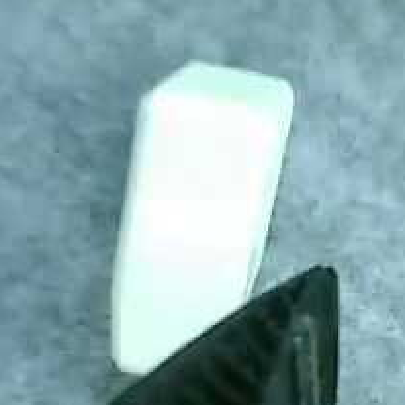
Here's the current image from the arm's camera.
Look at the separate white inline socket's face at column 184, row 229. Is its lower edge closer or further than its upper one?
Further.

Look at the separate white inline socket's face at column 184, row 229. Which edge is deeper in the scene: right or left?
Left.

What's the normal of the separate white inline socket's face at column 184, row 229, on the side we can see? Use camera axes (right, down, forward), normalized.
(-0.12, 0.23, -0.97)

